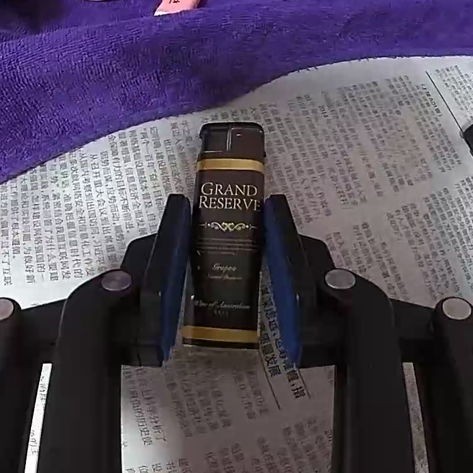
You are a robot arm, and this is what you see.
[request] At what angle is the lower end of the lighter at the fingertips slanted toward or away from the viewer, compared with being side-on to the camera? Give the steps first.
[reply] Ends: lower column 226, row 348; upper column 231, row 121
Axis, upper to lower (right, down, forward): x=-0.02, y=0.98, z=-0.21
Result: 13 degrees toward
